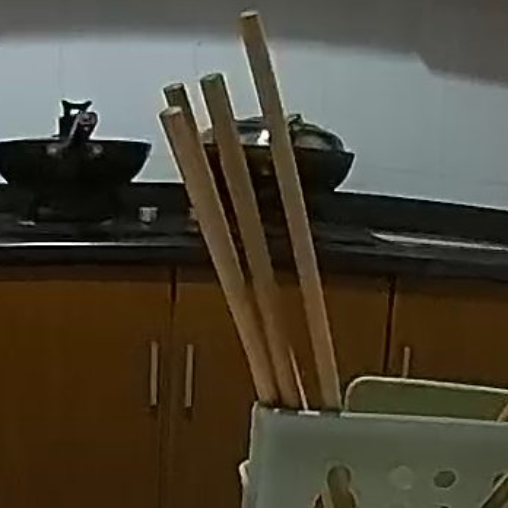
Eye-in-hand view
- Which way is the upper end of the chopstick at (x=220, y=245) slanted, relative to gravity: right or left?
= left
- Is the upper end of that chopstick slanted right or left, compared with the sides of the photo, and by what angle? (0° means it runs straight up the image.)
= left by 18°
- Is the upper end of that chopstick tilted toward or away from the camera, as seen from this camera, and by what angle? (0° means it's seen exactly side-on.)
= toward by 26°
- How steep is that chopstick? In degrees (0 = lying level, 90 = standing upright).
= 61°
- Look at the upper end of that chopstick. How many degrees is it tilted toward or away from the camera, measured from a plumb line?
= toward by 23°
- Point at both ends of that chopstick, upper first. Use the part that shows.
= (x=165, y=86) and (x=271, y=405)
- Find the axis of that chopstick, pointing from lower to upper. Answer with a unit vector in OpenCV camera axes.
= [-0.25, -0.86, -0.44]
